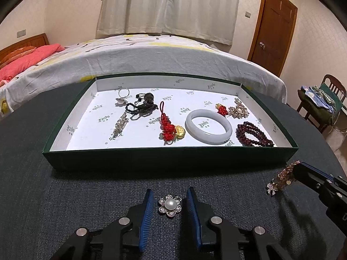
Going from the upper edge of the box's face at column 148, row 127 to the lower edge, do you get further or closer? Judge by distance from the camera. Closer
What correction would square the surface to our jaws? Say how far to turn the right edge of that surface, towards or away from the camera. Turn it towards the camera by 5 degrees
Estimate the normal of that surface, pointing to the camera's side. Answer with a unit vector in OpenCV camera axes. x=0.11, y=-0.77, z=-0.63
